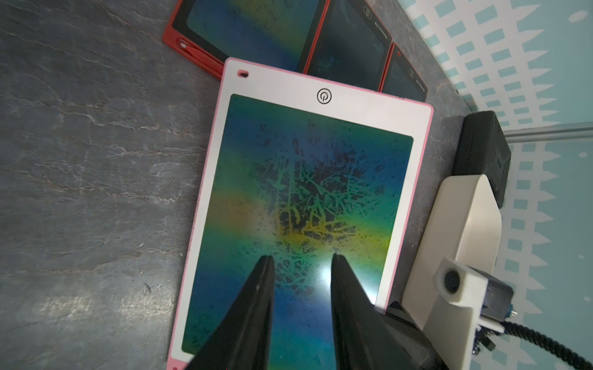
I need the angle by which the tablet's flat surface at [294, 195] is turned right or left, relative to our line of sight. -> 2 degrees left
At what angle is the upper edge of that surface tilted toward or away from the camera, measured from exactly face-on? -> 6 degrees toward the camera
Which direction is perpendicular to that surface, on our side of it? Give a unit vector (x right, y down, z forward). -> (-0.02, 0.05, -1.00)
